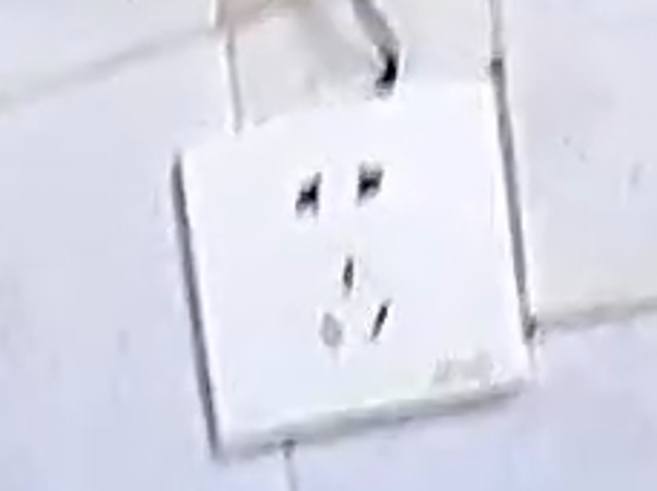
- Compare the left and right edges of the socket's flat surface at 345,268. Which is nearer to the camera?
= right
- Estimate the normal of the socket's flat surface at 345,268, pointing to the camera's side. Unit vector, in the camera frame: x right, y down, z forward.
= [-0.44, -0.06, -0.90]
